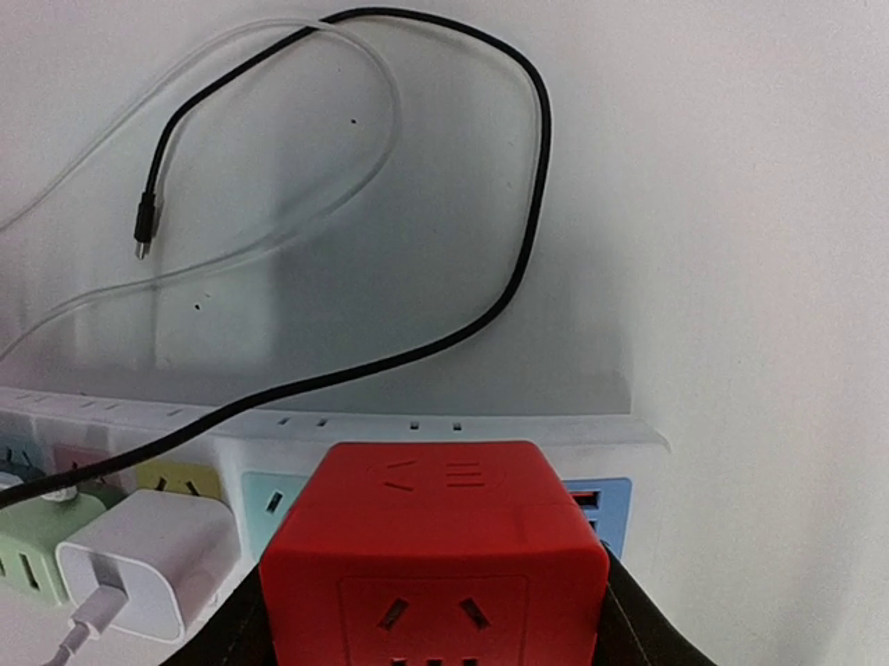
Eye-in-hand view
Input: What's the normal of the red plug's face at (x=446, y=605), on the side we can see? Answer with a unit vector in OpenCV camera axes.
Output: x=0.04, y=0.04, z=-1.00
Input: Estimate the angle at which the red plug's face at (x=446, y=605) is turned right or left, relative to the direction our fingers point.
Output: 1 degree right
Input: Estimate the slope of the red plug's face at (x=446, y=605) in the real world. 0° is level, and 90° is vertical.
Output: 1 degree
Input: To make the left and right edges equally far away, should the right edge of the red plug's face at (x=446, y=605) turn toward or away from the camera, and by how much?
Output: turn it 3 degrees toward the camera
